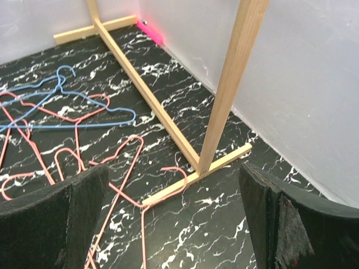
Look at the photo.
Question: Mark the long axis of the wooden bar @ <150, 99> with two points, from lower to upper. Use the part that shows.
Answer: <198, 166> and <94, 20>

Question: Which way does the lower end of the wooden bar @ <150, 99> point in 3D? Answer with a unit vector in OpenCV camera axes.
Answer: (0.52, 0.72, -0.45)

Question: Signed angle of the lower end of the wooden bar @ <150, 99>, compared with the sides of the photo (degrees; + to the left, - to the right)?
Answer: -35

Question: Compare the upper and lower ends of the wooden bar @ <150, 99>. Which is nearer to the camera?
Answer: lower

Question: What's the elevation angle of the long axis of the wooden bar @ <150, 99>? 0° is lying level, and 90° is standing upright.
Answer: 0 degrees

